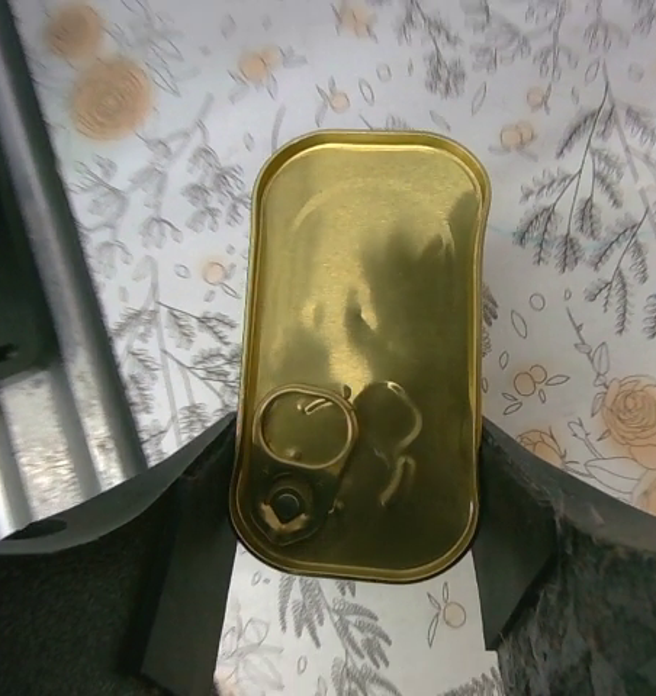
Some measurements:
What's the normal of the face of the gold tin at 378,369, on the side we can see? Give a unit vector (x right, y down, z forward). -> [-0.11, -0.21, -0.97]
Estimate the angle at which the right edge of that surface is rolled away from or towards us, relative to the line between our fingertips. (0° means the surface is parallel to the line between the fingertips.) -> 3 degrees towards us
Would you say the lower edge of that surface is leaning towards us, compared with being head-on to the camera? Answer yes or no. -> Yes
